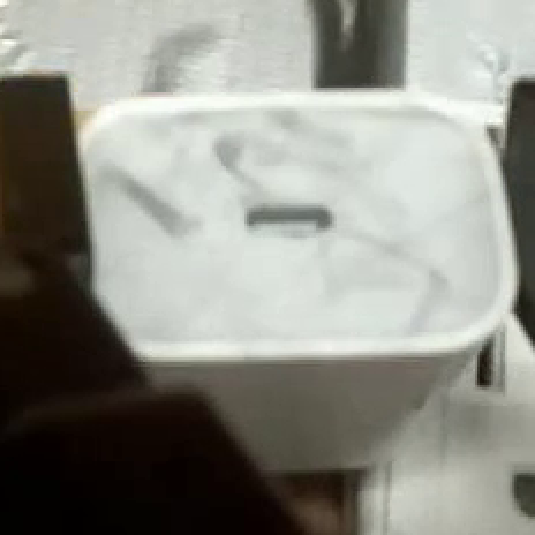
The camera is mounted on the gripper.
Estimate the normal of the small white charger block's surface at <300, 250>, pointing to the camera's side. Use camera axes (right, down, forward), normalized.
[0.05, -0.36, -0.93]

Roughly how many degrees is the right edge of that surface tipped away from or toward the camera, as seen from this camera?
away by 4°

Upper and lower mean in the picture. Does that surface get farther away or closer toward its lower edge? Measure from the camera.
closer

